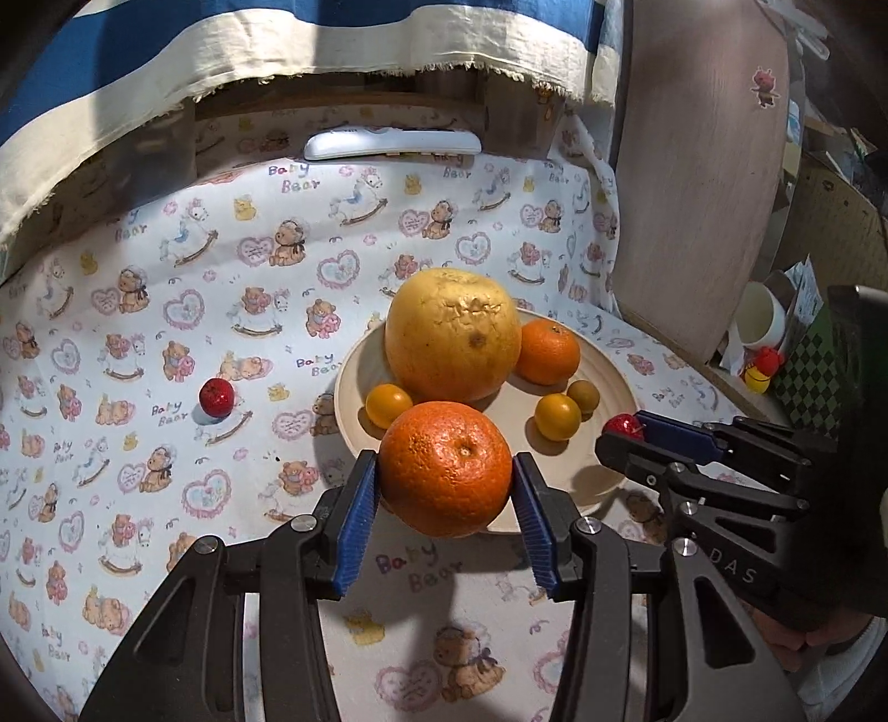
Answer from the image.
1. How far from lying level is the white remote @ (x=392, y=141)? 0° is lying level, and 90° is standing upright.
0°
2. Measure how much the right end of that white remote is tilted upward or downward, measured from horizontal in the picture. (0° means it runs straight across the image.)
1° up
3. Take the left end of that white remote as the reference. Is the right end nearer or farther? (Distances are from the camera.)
farther
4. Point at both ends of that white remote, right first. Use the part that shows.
(x=481, y=146) and (x=303, y=148)
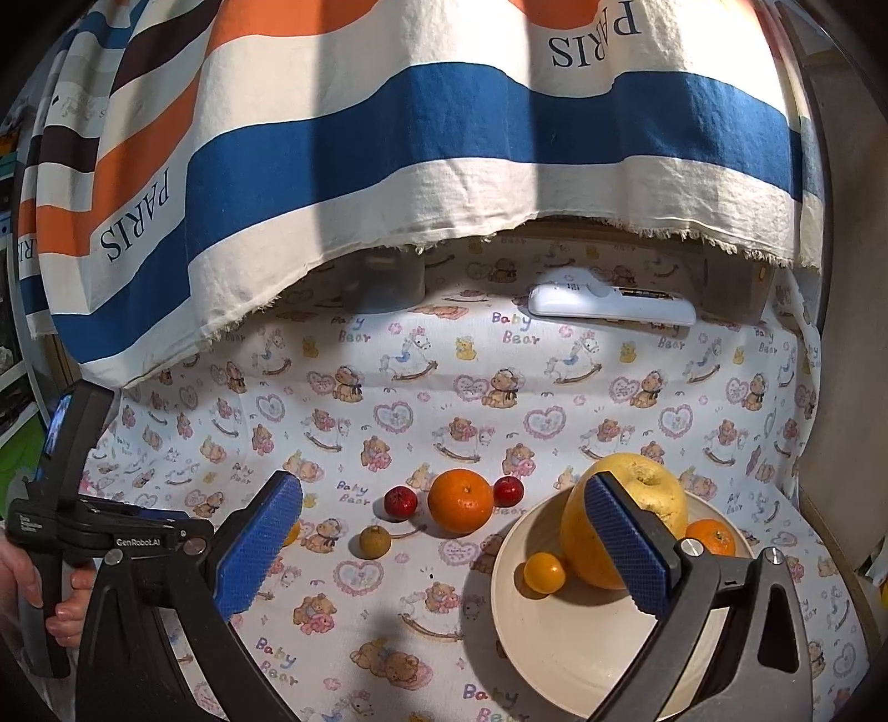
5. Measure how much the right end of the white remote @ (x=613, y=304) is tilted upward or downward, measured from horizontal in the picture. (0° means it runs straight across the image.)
6° down
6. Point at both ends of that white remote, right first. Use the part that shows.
(x=696, y=314) and (x=528, y=297)
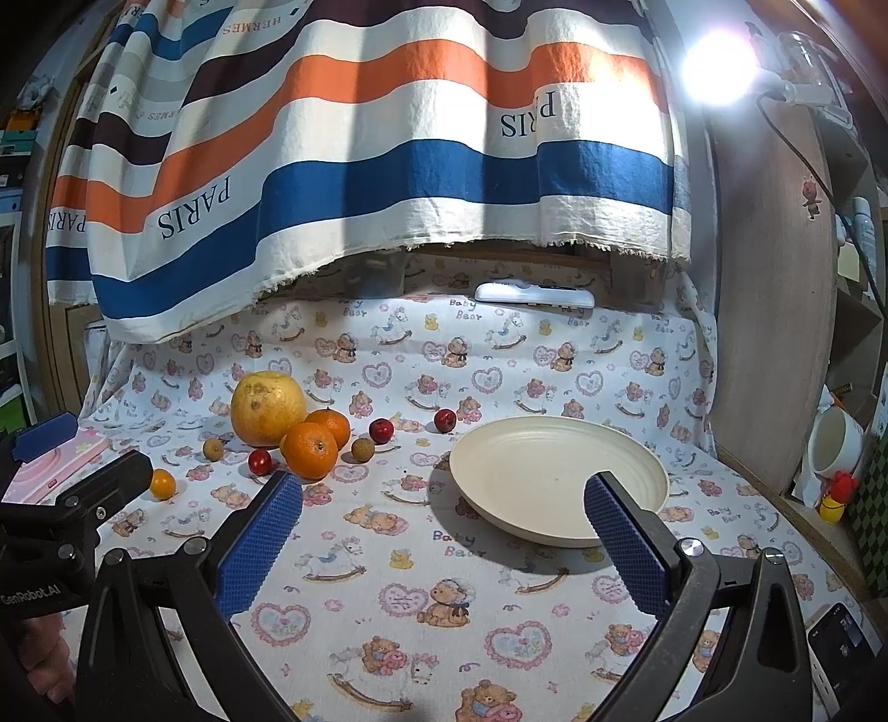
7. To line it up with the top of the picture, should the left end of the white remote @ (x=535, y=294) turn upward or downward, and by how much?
turn it 5° down
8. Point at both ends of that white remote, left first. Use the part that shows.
(x=475, y=290) and (x=595, y=301)
